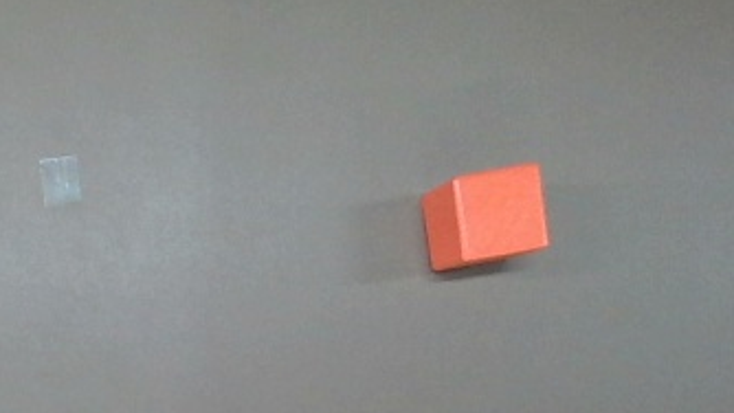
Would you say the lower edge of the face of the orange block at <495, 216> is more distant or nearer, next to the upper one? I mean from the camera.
nearer
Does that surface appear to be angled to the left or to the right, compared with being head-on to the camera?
to the right
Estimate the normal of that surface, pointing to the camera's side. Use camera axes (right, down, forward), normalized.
(0.27, -0.16, -0.95)
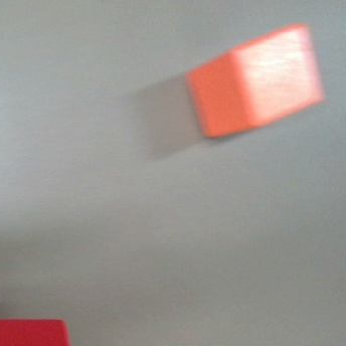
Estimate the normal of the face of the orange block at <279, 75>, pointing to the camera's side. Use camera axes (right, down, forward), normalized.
(0.48, -0.03, -0.88)
